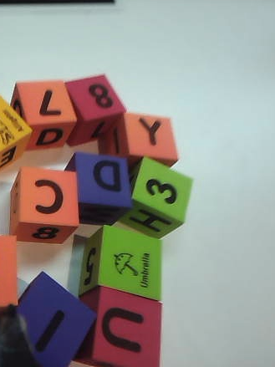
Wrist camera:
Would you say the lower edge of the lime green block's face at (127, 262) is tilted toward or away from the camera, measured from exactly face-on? Toward.
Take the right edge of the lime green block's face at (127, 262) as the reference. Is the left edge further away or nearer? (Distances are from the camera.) Nearer.
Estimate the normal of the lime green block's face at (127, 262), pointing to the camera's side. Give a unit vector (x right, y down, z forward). x=0.42, y=-0.46, z=-0.78
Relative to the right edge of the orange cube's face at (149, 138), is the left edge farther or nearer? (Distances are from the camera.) Nearer.
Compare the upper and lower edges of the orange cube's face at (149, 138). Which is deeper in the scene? Upper.
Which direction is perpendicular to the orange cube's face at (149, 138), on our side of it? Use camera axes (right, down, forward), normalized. x=0.44, y=-0.44, z=-0.78
